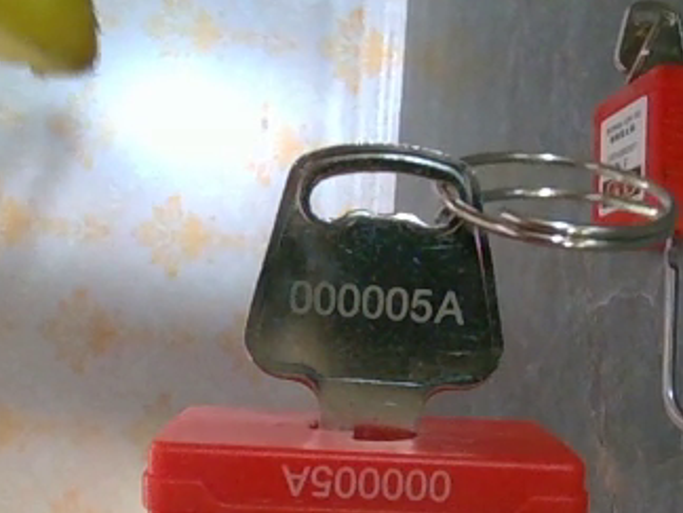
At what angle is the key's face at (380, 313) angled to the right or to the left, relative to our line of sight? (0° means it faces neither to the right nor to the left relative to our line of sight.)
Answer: To the left by 1 degree.
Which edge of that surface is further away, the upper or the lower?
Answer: The upper edge.
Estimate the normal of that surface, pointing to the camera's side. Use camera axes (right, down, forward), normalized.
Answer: (-0.07, -0.23, -0.97)
